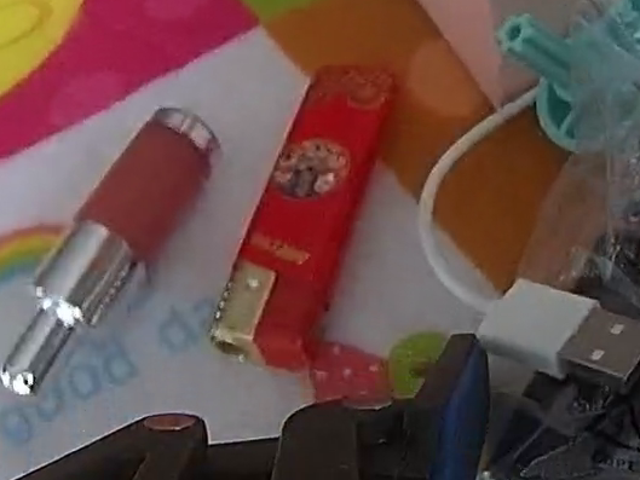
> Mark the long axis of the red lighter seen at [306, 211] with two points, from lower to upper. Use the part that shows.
[258, 364] and [358, 59]
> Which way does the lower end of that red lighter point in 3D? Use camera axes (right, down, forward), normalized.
[-0.25, 0.79, -0.56]
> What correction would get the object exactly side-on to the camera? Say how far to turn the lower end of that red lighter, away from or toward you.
turn it away from me by 36°
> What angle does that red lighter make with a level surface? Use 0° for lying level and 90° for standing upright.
1°
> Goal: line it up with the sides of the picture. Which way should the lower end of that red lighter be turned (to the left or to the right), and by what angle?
turn it to the right by 18°
